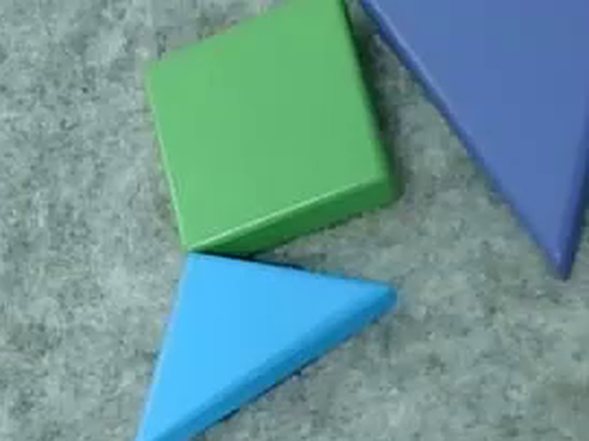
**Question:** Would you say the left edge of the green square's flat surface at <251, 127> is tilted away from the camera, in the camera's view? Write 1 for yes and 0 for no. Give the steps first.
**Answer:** Normal (right, down, forward): x=-0.26, y=-0.37, z=-0.89
Result: 1

